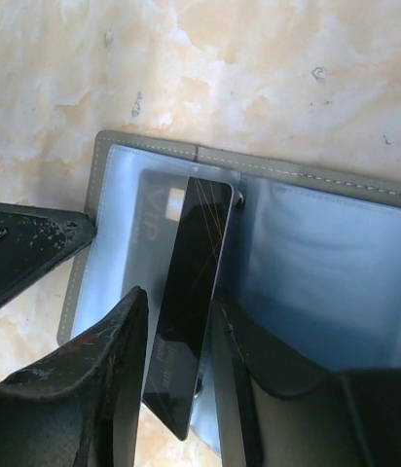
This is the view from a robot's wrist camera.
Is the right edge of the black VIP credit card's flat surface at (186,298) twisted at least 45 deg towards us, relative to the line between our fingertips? no
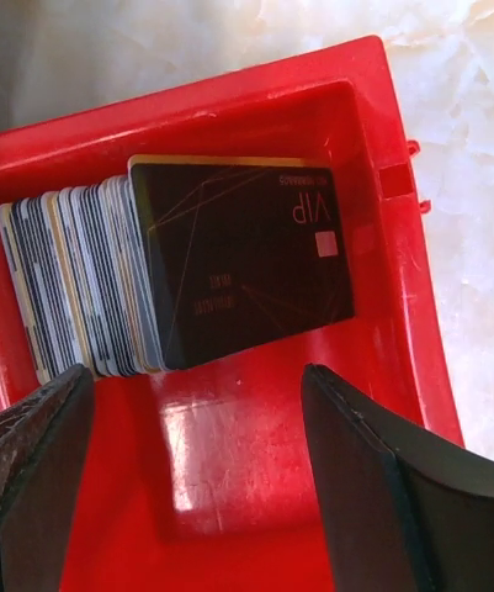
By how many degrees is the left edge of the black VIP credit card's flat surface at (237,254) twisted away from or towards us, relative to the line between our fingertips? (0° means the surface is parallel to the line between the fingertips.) 35 deg towards us
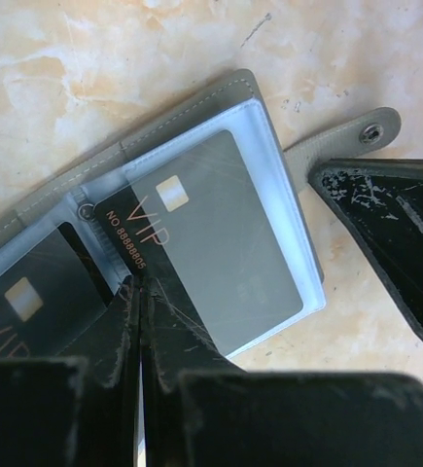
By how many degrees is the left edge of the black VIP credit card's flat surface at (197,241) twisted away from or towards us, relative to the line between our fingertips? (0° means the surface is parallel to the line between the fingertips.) 17 deg towards us
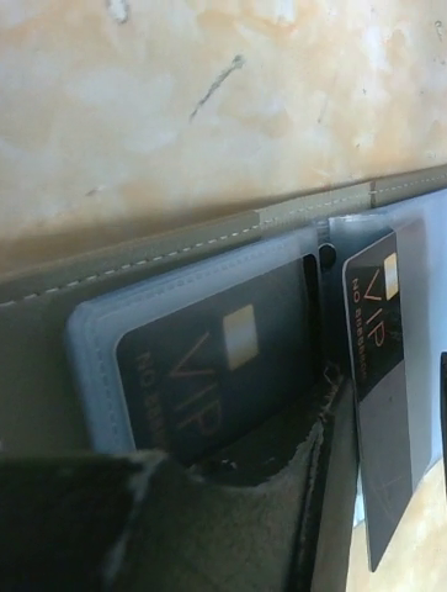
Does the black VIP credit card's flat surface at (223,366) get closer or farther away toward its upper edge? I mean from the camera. closer
